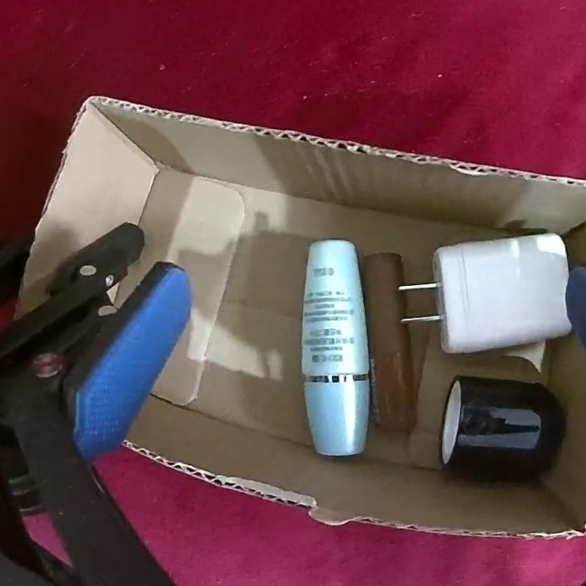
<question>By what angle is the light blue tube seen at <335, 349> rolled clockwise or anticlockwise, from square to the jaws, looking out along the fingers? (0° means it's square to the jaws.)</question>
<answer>Anticlockwise by 6°</answer>
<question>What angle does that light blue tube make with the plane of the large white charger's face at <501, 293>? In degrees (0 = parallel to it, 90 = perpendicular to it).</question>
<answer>6°</answer>
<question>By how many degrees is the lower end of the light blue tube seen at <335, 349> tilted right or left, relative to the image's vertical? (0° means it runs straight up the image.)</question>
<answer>Right by 3°</answer>
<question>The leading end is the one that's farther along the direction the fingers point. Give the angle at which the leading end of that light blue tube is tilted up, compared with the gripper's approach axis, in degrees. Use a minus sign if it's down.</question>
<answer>47</answer>
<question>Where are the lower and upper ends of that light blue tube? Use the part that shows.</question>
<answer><342, 456> and <329, 239></answer>
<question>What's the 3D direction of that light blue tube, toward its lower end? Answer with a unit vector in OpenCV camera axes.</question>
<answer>x=0.01, y=0.99, z=-0.15</answer>
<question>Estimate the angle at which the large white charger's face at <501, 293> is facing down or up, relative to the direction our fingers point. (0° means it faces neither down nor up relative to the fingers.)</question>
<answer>Up by 37°</answer>
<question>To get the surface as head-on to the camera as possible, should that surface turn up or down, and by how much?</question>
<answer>Turn it down by 2°</answer>
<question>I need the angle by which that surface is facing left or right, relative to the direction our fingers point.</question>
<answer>Left by 1°</answer>
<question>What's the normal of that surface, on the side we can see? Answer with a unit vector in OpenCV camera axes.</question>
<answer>x=-0.19, y=-0.04, z=-0.98</answer>
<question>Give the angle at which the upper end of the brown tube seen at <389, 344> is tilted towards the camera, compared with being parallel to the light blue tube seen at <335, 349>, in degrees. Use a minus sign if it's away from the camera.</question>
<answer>7</answer>
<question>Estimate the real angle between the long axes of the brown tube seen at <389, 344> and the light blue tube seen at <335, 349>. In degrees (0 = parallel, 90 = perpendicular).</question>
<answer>7°</answer>
